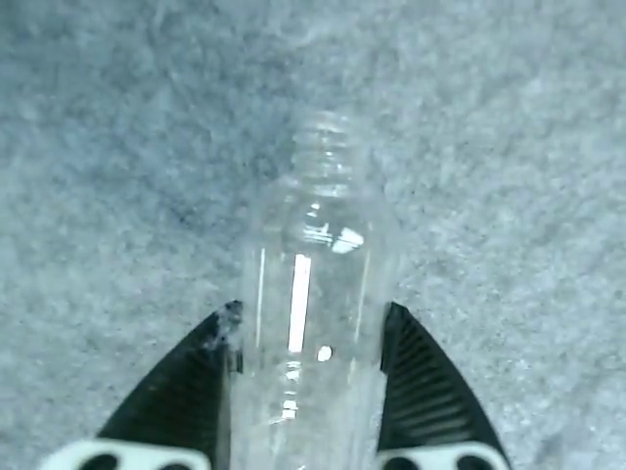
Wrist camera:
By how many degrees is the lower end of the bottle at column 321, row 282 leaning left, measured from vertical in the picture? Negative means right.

0

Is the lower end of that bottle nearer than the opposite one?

No

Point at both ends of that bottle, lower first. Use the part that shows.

column 322, row 469 and column 319, row 112

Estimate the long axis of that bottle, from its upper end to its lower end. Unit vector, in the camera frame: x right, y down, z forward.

[0.01, 0.96, 0.29]

